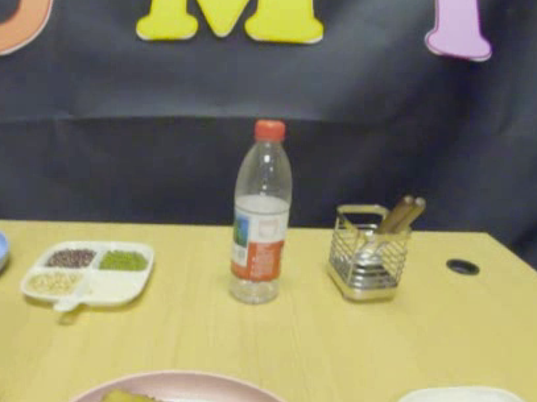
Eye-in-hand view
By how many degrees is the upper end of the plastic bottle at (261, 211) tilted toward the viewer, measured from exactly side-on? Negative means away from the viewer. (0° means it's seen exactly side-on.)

15

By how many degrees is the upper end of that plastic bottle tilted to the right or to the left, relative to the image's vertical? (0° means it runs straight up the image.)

to the right by 5 degrees

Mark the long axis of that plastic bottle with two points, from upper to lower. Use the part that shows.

(269, 120) and (252, 303)

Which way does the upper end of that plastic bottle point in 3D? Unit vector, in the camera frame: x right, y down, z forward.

(0.08, -0.97, -0.22)

